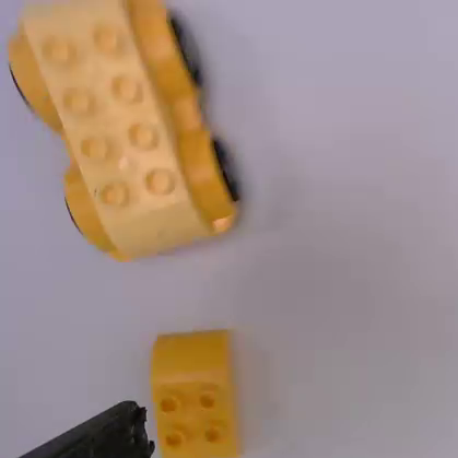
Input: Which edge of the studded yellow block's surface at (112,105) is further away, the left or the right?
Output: The left edge.
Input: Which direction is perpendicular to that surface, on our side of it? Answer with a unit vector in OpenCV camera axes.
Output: [-0.18, 0.13, -0.97]
